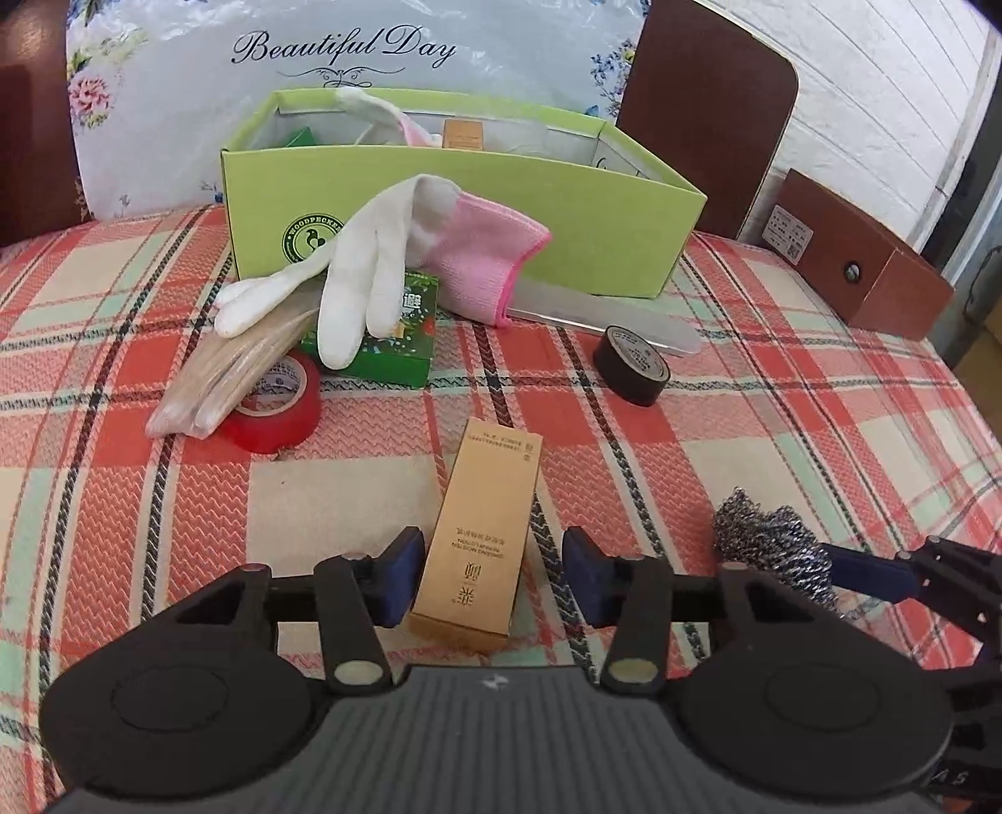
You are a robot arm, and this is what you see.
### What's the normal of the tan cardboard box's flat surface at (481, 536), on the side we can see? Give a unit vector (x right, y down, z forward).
(0.17, -0.64, -0.75)

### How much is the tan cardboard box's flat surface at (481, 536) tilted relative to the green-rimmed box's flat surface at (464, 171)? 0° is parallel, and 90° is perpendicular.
89°

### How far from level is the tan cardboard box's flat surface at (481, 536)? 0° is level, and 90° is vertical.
3°

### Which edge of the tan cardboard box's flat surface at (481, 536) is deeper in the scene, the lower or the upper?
Upper

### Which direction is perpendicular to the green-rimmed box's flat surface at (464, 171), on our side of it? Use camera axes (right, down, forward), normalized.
(0.24, 0.78, -0.59)

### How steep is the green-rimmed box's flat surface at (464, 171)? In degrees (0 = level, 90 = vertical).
89°

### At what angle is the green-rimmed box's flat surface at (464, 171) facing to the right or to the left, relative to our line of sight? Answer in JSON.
{"direction": "right", "degrees": 11}

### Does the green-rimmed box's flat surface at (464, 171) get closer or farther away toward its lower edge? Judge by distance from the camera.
Farther away

